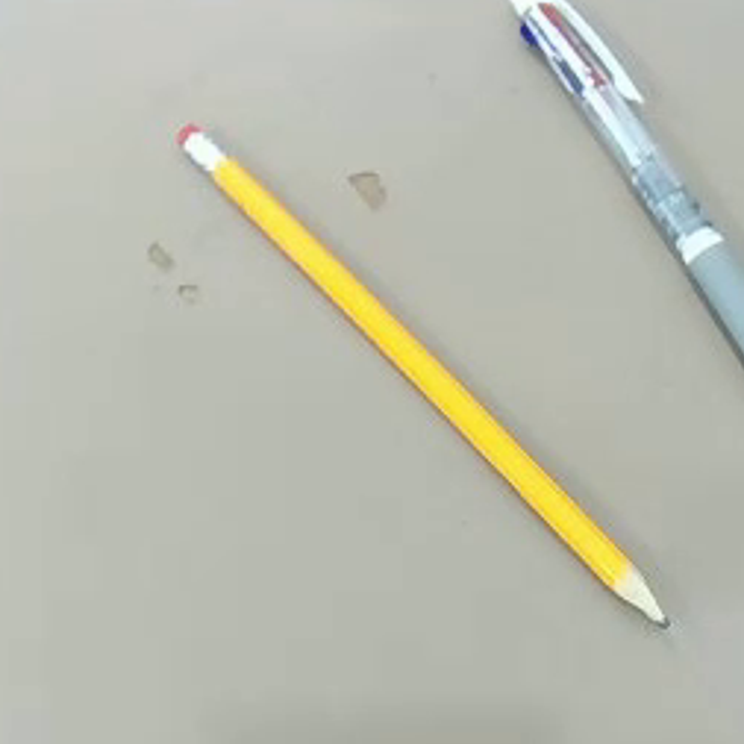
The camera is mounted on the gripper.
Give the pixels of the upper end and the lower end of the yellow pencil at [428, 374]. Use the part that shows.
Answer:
[182, 131] and [666, 624]
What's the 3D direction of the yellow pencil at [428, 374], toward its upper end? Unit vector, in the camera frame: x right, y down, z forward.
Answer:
x=-0.65, y=-0.67, z=0.36
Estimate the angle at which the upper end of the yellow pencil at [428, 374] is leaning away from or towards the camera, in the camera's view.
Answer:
21° away
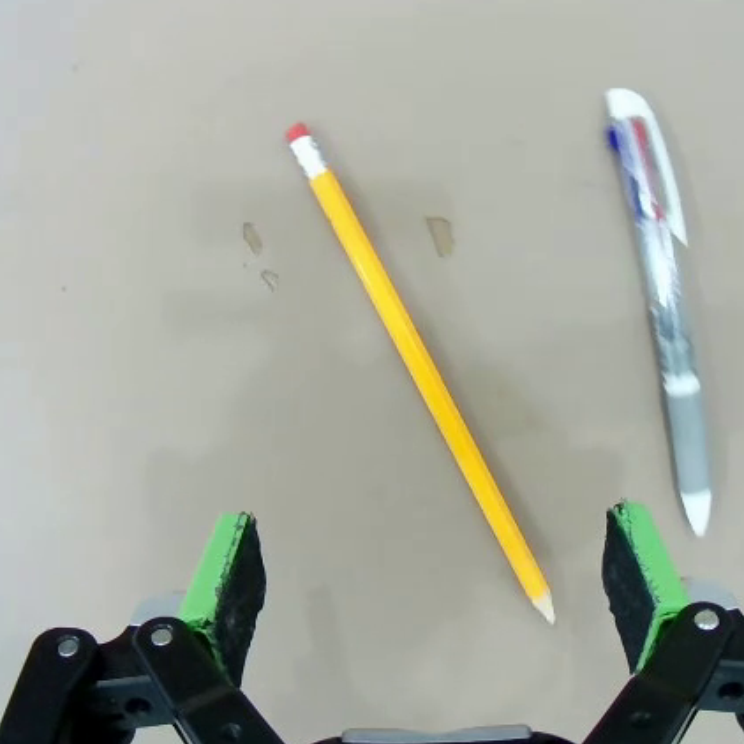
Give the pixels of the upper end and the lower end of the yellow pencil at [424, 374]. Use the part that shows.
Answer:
[294, 126] and [555, 621]
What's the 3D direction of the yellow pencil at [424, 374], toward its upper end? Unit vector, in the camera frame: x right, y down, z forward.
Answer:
x=-0.47, y=-0.88, z=-0.10
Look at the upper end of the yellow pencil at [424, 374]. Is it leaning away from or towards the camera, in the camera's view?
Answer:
towards
